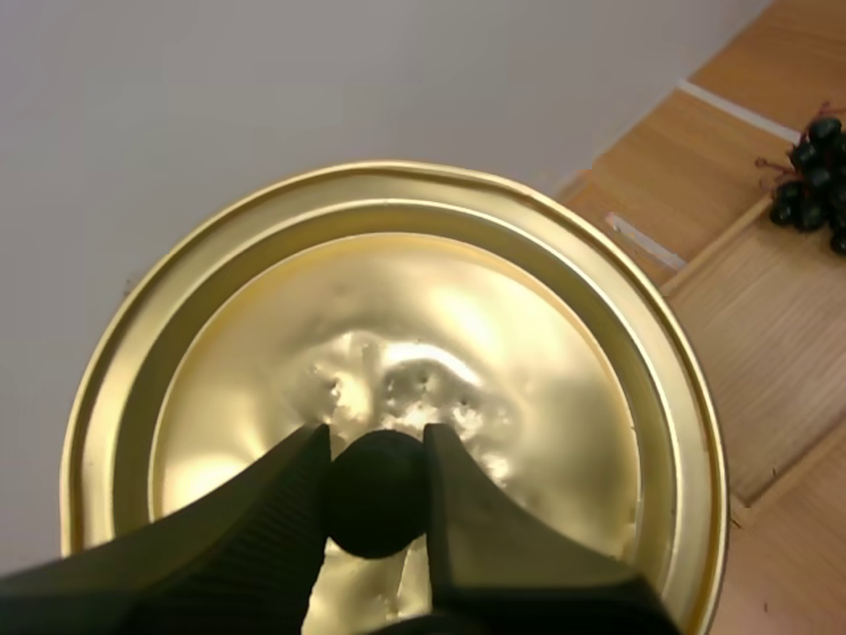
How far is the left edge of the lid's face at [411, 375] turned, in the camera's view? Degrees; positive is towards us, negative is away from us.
-4
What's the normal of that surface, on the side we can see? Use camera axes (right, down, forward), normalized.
(-0.06, -0.11, -0.99)
